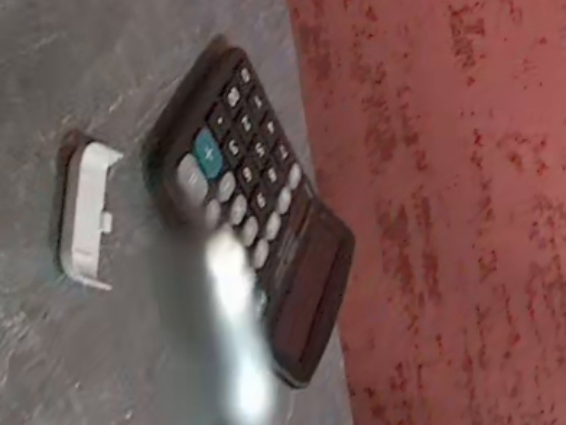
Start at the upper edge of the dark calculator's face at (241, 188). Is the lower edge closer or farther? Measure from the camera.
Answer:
closer
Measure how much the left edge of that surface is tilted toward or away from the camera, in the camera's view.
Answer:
57° toward the camera
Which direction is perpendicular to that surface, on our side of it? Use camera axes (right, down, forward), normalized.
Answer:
x=0.85, y=-0.20, z=-0.50
